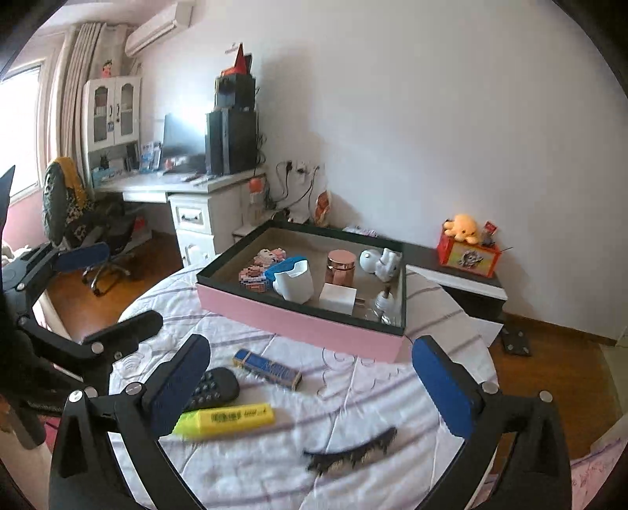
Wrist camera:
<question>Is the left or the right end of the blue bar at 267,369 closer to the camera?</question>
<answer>right</answer>
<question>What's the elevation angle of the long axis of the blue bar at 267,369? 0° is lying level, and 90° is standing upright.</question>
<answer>1 degree</answer>
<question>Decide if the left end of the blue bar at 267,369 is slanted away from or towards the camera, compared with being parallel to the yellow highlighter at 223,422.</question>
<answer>away</answer>
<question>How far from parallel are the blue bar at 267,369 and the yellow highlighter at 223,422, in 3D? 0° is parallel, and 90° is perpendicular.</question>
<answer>45 degrees</answer>
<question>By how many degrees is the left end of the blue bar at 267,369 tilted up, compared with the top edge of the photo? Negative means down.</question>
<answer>24</answer>
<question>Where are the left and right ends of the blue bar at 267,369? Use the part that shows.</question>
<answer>235,353 and 299,383</answer>
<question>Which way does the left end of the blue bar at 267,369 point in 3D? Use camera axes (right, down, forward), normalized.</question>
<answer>(-0.92, -0.24, 0.31)</answer>
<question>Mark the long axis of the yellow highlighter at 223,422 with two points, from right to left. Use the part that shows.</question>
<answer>275,411 and 170,427</answer>
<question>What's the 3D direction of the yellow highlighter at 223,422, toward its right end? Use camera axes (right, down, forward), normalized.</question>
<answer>(0.92, -0.10, 0.38)</answer>
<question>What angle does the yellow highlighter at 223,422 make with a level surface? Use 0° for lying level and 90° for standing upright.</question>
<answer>3 degrees</answer>
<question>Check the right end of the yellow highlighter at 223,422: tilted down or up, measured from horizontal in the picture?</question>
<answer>up</answer>
